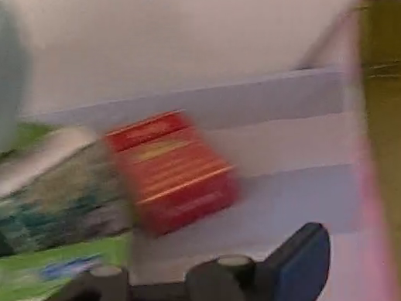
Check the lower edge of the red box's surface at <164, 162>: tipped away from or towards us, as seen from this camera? Towards.
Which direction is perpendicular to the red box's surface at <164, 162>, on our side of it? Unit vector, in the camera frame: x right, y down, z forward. x=-0.17, y=-0.80, z=-0.58
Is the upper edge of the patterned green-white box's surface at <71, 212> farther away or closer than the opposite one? Closer.
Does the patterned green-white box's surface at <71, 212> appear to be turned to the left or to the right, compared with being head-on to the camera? Right.
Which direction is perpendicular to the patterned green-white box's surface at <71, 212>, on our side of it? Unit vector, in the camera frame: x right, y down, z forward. x=0.56, y=0.39, z=-0.73
